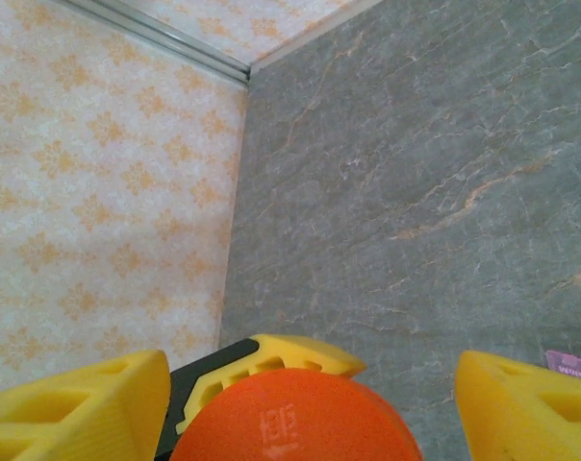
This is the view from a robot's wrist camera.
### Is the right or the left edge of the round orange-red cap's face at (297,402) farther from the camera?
the left edge

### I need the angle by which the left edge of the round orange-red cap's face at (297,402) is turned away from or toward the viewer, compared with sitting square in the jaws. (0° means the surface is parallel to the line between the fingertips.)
away from the viewer by 14°

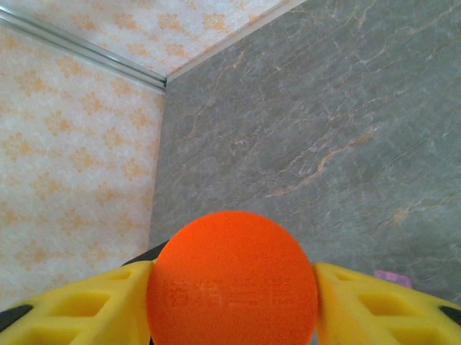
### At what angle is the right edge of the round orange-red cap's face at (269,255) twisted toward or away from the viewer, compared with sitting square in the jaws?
toward the viewer by 5°

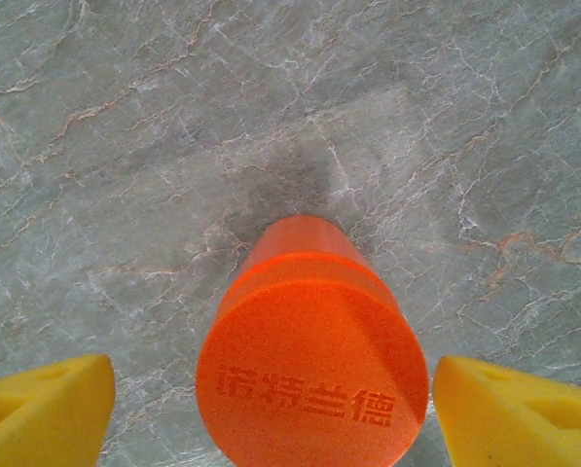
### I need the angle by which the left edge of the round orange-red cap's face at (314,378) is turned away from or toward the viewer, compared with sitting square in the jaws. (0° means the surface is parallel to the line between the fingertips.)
away from the viewer by 4°

